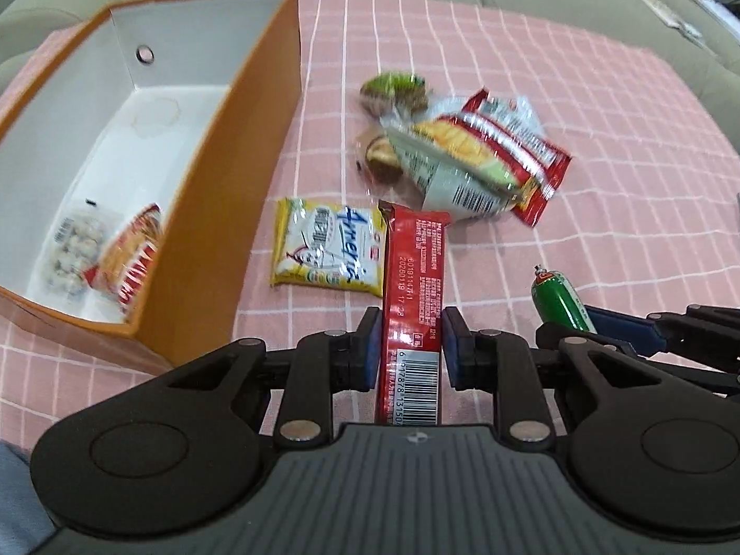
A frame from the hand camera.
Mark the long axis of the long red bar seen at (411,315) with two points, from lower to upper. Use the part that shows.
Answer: (404,426) and (418,203)
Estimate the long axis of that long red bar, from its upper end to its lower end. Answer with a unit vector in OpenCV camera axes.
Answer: [-0.10, 0.94, -0.32]
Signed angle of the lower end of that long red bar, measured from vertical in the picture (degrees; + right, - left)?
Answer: -4
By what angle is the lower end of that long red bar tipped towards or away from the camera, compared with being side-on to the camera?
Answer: 15 degrees towards.
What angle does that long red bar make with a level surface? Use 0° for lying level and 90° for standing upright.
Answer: 7 degrees.
